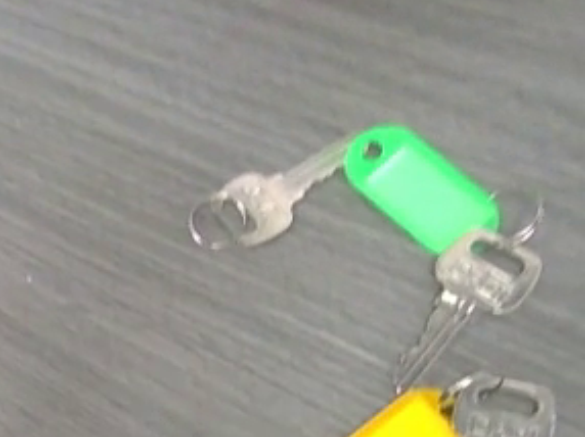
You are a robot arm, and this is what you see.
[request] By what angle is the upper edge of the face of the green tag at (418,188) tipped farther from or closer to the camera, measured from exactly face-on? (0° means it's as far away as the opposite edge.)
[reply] Farther by 18°
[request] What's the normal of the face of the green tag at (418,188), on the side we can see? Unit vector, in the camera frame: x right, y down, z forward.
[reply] (-0.01, -0.29, -0.96)
